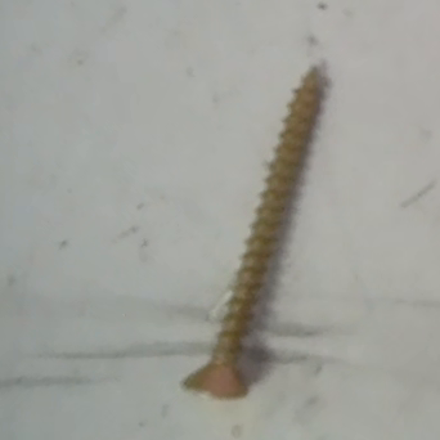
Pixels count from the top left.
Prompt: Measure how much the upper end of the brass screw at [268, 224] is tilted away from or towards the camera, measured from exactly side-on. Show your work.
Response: Ends: upper [318, 66]; lower [215, 397]
Axis, lower to upper (right, down, forward): x=0.26, y=-0.96, z=-0.08
Result: Towards by 4°

